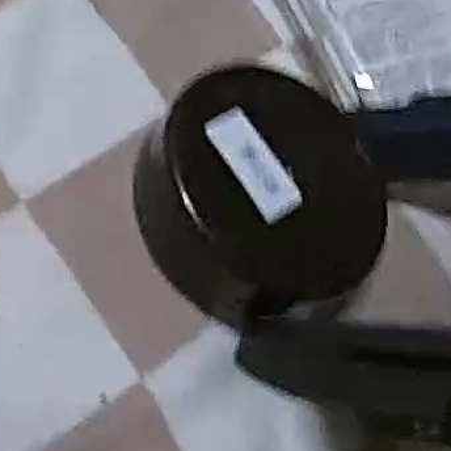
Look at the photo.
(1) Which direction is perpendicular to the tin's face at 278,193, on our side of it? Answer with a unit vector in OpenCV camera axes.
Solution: [0.41, -0.39, -0.83]
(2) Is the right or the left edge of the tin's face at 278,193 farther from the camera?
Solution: the right edge
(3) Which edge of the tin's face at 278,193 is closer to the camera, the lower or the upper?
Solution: the lower edge
